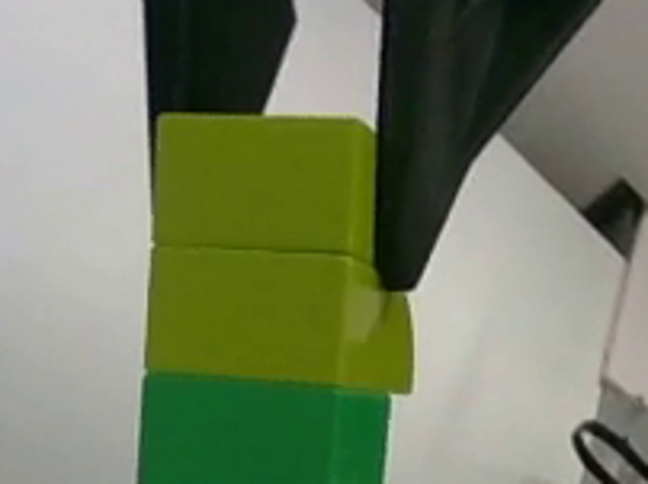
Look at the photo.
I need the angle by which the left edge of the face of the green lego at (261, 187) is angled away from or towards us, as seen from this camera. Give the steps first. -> Normal (right, down, forward): [-0.27, -0.12, -0.96]
Result: Away by 19°.
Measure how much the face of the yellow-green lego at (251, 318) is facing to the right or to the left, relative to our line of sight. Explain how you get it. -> Normal (right, down, forward): [-0.27, -0.14, -0.95]
Result: Left by 19°.
